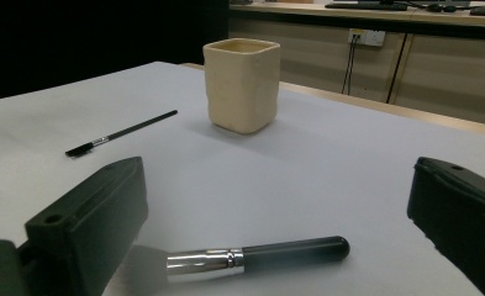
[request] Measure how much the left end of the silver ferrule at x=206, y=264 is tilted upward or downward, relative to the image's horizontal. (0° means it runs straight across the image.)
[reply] Down by 7 degrees.
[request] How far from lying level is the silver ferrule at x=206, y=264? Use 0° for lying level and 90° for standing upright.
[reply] 2 degrees.
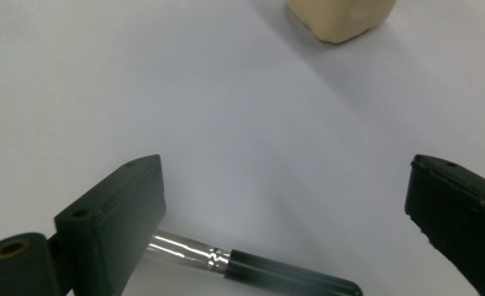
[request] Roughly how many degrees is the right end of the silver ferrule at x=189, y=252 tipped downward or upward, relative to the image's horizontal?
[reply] Down by 17 degrees.
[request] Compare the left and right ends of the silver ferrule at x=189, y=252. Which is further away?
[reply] Left.
